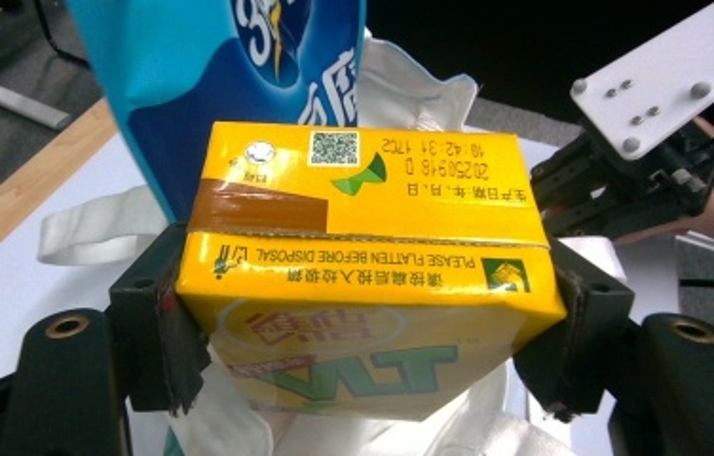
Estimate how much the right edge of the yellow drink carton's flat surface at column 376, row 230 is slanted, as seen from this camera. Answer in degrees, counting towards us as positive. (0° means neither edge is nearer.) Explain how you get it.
Normal (right, down, forward): [0.10, -0.46, -0.88]
Result: -9

